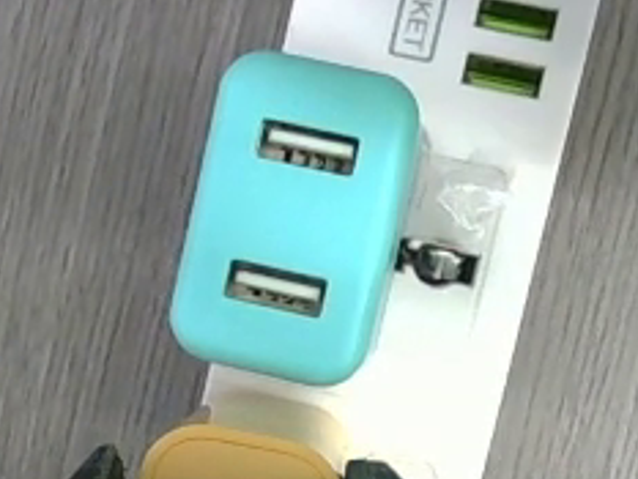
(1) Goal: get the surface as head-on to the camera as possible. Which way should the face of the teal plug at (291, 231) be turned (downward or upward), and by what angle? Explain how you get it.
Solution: Normal (right, down, forward): x=-0.10, y=-0.05, z=-0.99
Result: turn it downward by 3°
